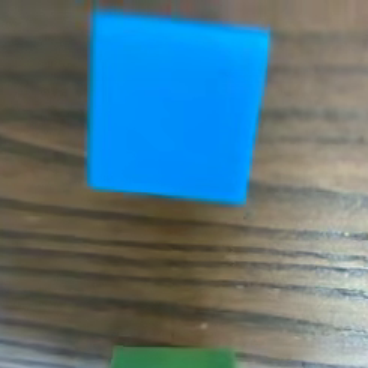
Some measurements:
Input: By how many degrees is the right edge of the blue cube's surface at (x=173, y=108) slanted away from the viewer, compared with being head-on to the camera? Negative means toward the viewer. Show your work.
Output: Normal (right, down, forward): x=-0.05, y=0.14, z=-0.99
Result: -4
